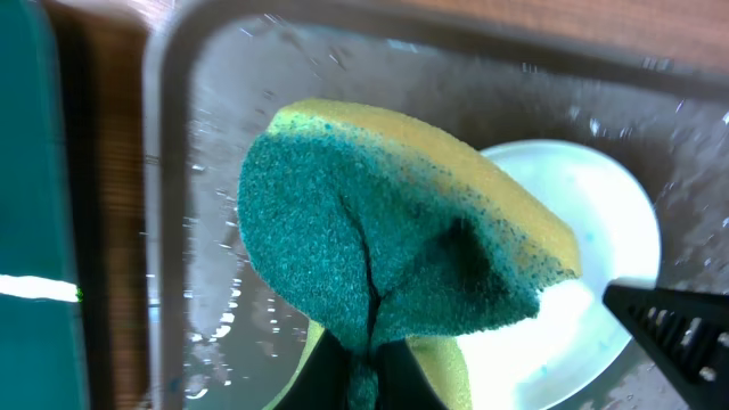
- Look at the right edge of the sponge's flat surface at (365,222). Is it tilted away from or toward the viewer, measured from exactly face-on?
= Toward.
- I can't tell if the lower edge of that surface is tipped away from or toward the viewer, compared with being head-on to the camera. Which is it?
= Away.
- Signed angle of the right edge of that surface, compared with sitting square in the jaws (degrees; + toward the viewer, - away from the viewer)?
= 10
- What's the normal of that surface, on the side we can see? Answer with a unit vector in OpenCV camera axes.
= (-0.18, 0.22, -0.96)
